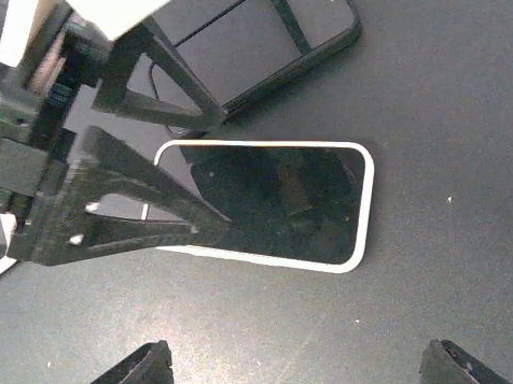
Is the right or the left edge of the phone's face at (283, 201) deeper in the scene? Left.
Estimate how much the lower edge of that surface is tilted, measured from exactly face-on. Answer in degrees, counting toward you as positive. 16
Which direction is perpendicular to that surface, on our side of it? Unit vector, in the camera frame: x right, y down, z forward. x=-0.43, y=-0.27, z=-0.86
